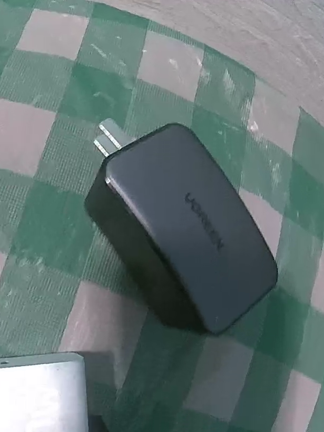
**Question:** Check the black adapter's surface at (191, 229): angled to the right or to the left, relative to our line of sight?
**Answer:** To the right.

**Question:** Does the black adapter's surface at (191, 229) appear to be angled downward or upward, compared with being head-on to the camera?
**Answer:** Upward.

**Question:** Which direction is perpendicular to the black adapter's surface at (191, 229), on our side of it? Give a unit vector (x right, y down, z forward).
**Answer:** (0.39, -0.28, -0.87)

